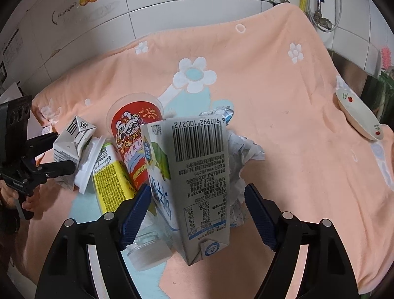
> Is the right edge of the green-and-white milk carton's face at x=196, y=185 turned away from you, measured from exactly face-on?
yep
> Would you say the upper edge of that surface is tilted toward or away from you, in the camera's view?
toward
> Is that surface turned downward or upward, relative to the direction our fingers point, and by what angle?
up by 8 degrees
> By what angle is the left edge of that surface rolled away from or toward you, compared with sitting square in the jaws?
toward by 27 degrees
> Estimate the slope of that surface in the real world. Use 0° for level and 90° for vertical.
56 degrees
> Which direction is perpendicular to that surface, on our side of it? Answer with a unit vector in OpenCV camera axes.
x=0.46, y=0.13, z=-0.88
